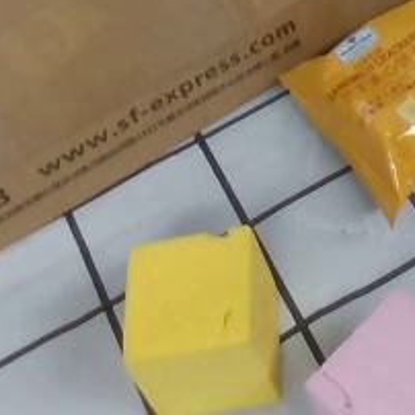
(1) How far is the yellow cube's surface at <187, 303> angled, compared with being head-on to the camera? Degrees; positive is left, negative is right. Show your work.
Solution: Normal (right, down, forward): x=-0.29, y=-0.53, z=-0.79
Result: 20
